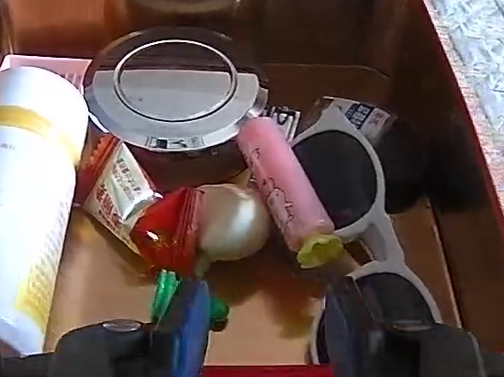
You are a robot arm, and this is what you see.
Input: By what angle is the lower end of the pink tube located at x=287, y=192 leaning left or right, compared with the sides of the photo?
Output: 26 degrees right
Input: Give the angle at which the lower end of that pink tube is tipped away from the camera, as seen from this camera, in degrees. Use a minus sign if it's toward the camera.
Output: -35
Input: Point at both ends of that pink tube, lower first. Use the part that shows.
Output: x=323, y=264 and x=251, y=119
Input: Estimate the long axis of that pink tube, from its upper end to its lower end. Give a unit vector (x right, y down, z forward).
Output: x=0.33, y=0.74, z=-0.59
